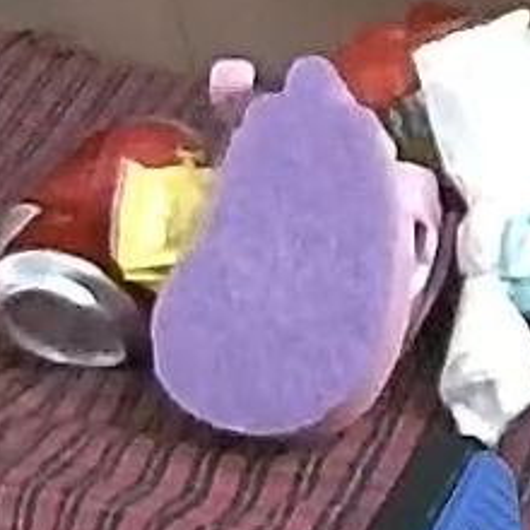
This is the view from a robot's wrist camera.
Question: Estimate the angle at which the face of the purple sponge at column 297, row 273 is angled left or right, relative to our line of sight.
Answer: left by 15 deg

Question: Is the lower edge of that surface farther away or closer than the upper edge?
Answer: closer

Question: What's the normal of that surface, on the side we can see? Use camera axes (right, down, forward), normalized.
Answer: (-0.27, -0.17, -0.95)

